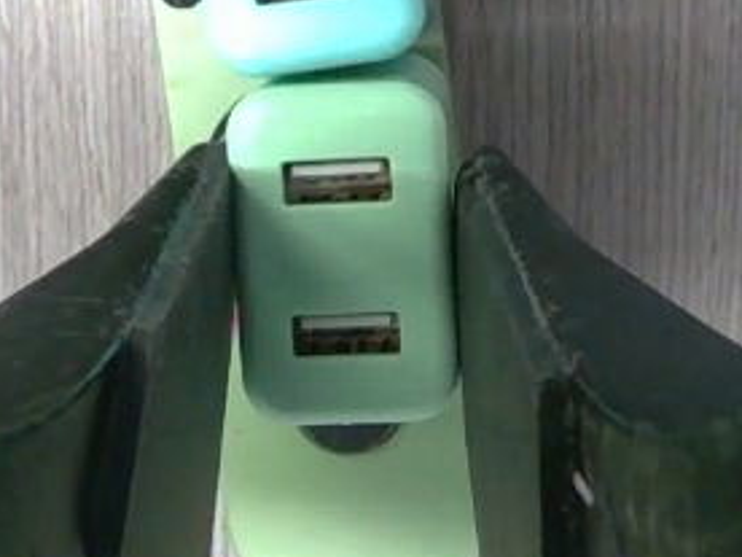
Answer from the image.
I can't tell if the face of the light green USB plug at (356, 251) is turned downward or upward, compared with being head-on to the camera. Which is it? downward
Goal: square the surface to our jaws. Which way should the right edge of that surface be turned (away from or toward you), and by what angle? turn it 3 degrees away from me
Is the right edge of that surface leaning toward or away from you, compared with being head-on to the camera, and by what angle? 4 degrees toward me
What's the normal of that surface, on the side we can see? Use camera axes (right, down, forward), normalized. x=-0.05, y=0.23, z=-0.97
